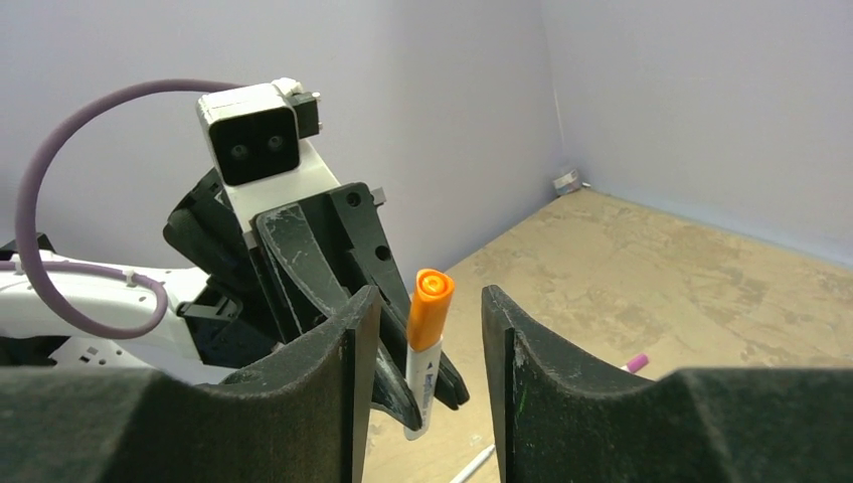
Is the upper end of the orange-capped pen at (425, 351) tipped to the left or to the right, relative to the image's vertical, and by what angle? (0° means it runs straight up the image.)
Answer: 3° right
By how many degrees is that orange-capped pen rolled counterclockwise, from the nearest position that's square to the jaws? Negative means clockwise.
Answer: -3
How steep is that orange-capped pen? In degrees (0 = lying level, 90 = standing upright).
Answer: 67°
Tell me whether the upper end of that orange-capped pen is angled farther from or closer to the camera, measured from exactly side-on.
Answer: closer
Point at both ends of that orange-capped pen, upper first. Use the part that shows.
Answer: (430, 269) and (420, 440)
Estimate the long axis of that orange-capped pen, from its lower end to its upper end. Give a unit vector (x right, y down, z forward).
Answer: x=0.04, y=-0.76, z=-0.65
